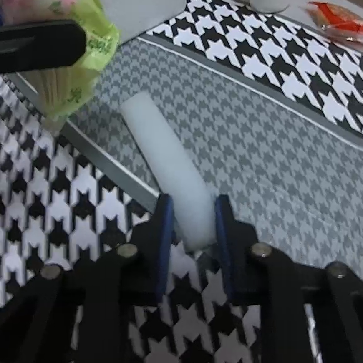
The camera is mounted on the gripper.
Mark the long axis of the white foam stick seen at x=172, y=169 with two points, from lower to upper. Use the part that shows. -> x=211, y=243 and x=135, y=94
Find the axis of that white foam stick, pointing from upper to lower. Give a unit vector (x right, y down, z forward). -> (0.42, 0.82, -0.38)
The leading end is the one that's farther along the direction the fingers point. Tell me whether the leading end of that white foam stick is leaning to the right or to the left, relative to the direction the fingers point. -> left
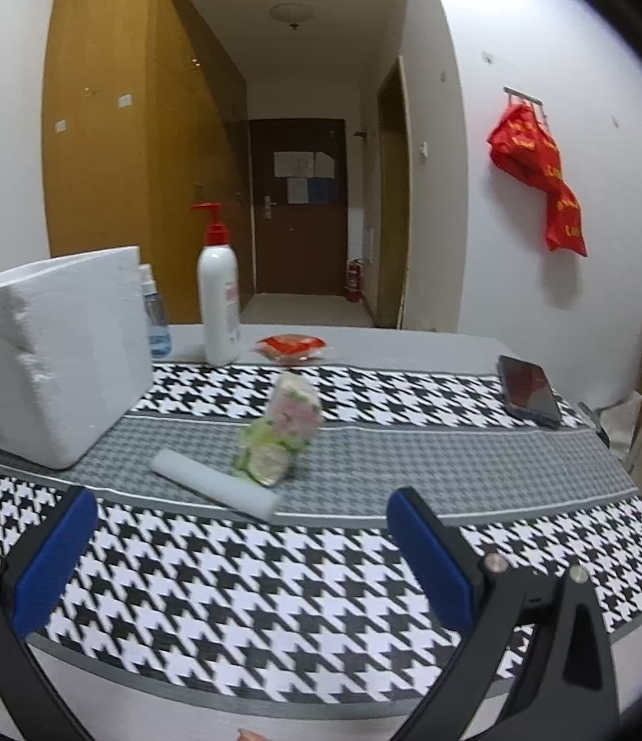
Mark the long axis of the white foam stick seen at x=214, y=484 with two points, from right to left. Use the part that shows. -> x=275, y=510 and x=153, y=456
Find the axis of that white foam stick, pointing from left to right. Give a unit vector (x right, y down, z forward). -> (0.93, 0.19, -0.31)
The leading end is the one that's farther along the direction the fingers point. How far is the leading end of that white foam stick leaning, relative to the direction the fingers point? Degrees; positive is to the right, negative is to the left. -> -57
